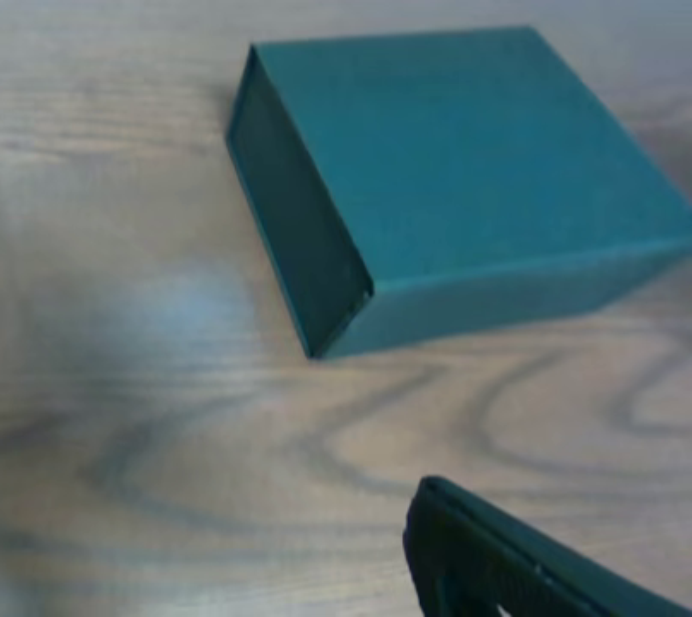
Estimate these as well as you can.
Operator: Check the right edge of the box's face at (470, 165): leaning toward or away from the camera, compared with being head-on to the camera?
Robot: Away from the camera
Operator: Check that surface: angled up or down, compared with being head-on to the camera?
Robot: Up
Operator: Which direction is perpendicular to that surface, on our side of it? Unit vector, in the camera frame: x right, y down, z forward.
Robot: [0.38, -0.49, -0.79]
